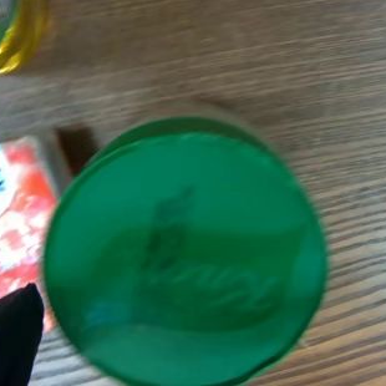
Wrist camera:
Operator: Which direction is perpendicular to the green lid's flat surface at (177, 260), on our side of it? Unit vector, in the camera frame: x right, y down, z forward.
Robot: x=-0.05, y=0.25, z=-0.97
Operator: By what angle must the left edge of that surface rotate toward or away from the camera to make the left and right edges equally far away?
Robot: Turn it 5° toward the camera.
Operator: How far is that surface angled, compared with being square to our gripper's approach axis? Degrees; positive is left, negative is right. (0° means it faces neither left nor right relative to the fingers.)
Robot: -4
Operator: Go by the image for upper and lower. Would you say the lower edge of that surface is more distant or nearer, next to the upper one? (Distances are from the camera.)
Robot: More distant.
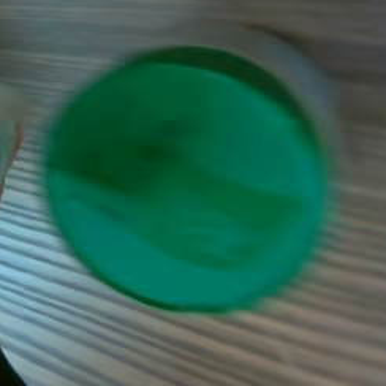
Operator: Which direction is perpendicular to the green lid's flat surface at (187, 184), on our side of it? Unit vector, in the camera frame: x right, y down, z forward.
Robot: x=-0.20, y=0.32, z=-0.93
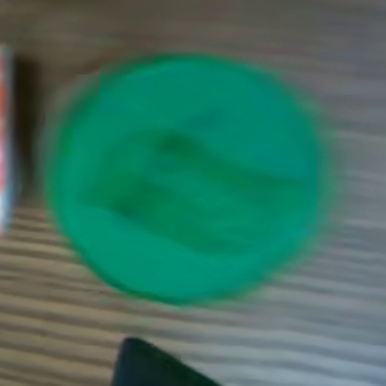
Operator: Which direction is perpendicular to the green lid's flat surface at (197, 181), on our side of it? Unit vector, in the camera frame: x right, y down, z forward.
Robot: x=0.26, y=0.15, z=-0.95
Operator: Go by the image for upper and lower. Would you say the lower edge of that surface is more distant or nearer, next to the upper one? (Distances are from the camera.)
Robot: More distant.
